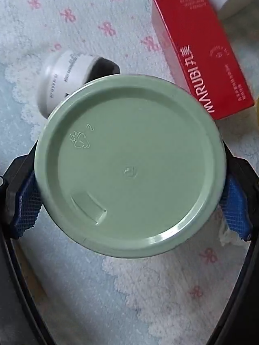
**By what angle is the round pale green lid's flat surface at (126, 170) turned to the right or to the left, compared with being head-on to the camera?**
4° left.

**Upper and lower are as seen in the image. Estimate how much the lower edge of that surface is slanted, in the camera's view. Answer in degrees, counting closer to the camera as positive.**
-6

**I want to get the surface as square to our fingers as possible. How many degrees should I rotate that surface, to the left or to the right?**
Turn it 4° right.

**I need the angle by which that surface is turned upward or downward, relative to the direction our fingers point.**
32° up.

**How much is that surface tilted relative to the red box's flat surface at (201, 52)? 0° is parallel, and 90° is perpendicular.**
1°.

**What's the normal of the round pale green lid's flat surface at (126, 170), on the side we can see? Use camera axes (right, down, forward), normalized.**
x=-0.06, y=0.12, z=-0.99

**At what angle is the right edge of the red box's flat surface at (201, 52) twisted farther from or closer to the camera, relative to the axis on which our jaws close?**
3° closer.

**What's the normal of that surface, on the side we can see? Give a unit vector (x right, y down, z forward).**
x=-0.05, y=0.10, z=-0.99

